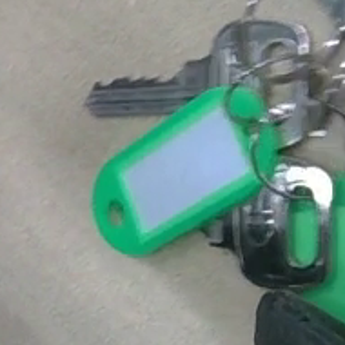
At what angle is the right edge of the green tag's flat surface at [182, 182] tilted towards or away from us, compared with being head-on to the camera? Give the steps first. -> Normal (right, down, forward): x=-0.60, y=0.03, z=-0.80
Result: 36° towards
